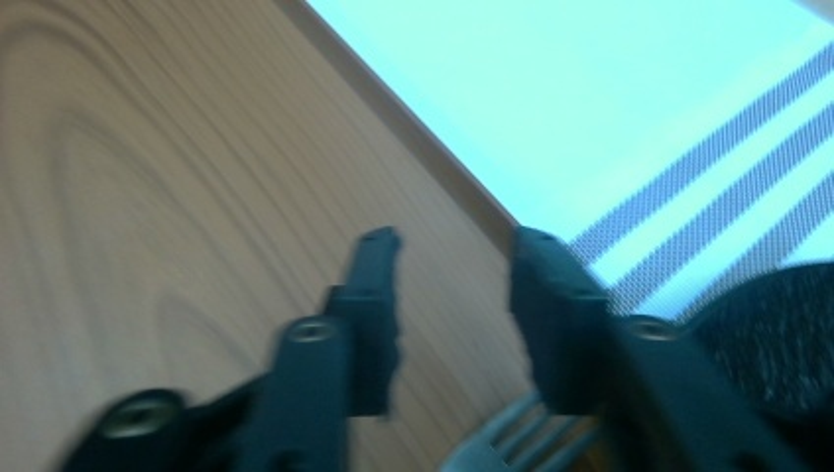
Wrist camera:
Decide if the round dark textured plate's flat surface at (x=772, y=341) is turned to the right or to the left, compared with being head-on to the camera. Right.
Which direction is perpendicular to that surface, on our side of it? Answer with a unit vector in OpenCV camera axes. (0.19, -0.14, -0.97)
